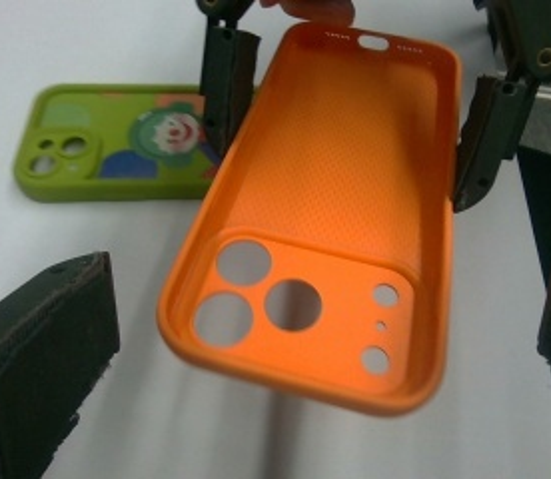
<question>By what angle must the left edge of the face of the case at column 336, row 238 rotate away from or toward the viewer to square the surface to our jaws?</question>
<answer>Turn it away from the viewer by 2°.</answer>
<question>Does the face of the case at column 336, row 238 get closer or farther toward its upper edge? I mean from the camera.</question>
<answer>Farther.</answer>
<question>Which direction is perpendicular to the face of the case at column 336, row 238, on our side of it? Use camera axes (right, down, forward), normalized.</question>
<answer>x=0.01, y=-0.52, z=-0.85</answer>
